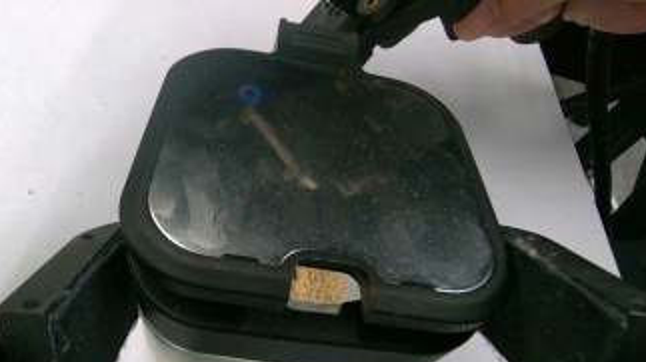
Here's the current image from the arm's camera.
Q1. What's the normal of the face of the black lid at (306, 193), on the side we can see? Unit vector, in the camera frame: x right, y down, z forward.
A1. x=0.24, y=-0.63, z=-0.74

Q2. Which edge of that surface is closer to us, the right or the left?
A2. Left.

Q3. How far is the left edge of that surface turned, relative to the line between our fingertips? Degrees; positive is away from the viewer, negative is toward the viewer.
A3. -7

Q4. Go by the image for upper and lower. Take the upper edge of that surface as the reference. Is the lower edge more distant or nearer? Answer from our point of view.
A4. Nearer.

